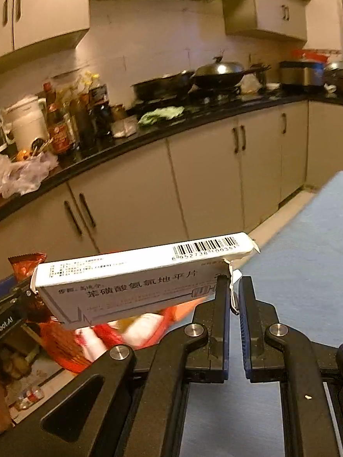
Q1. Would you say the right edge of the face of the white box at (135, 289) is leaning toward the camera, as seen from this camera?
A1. No.

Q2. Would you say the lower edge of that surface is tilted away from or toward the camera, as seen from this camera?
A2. Away.

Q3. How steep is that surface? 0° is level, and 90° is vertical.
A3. 87 deg.

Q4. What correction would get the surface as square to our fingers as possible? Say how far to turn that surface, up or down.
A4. Turn it up by 22 deg.

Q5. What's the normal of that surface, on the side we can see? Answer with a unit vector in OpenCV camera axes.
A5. (0.27, 0.57, -0.78)

